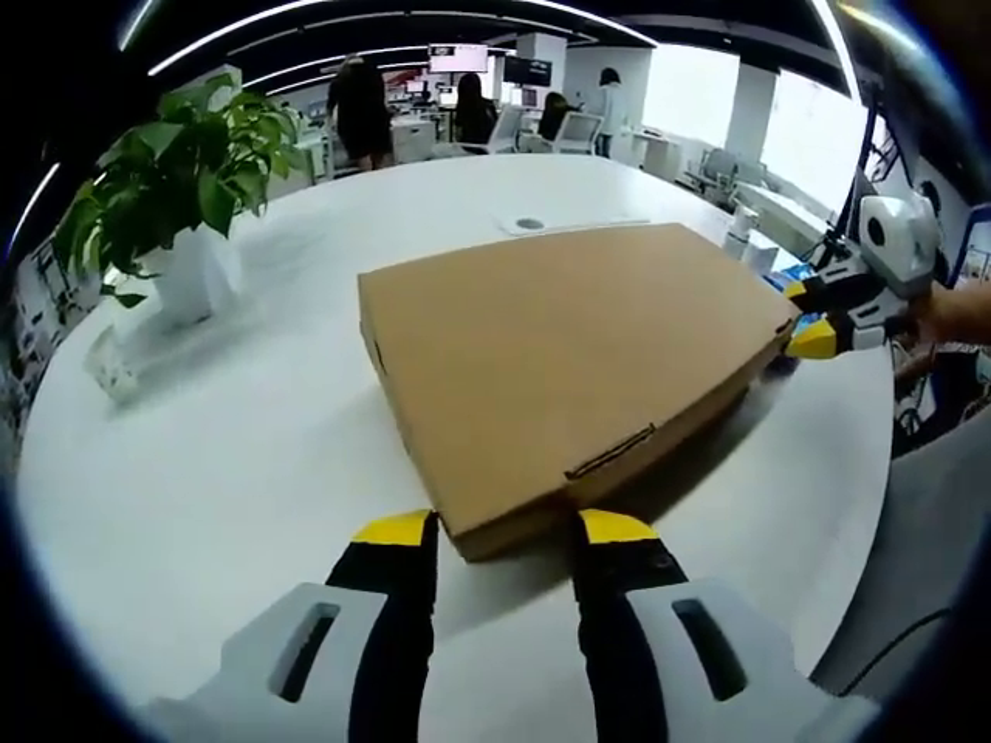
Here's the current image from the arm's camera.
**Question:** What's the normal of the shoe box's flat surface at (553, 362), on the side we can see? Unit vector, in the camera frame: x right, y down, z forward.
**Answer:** [0.02, -0.66, -0.75]

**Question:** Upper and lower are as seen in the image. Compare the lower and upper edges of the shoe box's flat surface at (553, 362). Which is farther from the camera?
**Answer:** The upper edge.

